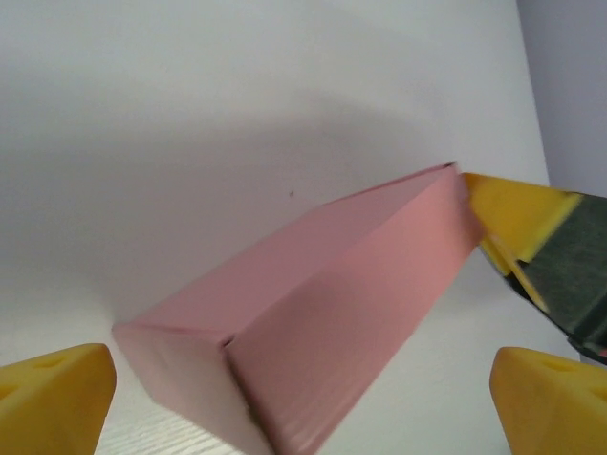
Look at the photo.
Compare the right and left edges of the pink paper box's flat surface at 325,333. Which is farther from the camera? Right.
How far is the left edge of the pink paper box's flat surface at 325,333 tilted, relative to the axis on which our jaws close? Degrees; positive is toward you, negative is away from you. 40
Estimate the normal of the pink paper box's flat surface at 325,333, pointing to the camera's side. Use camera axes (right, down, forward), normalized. (0.63, -0.16, -0.76)
